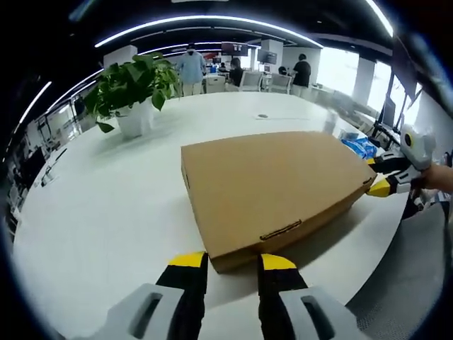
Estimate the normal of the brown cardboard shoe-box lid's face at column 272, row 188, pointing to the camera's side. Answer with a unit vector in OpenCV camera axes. [-0.01, -0.76, -0.65]
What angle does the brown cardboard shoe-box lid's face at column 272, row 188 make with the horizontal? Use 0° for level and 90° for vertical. 1 degree
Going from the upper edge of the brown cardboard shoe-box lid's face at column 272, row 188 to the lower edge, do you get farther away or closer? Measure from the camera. closer
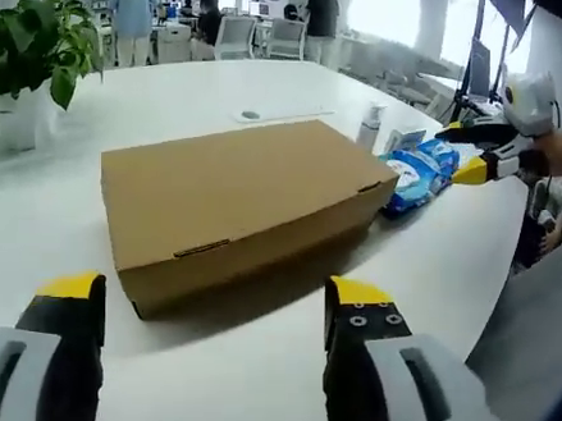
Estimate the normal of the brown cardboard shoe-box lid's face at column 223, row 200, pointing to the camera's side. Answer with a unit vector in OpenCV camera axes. [0.18, -0.72, -0.67]
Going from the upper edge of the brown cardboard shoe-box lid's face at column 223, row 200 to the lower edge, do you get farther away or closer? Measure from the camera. closer
